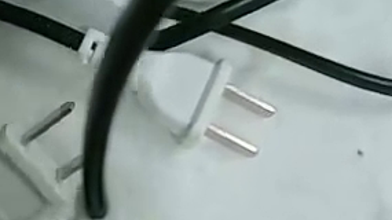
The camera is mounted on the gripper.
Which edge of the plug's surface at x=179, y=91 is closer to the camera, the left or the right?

left

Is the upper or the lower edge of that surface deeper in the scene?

upper

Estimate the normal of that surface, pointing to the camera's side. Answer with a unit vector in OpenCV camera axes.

x=0.30, y=-0.24, z=-0.92

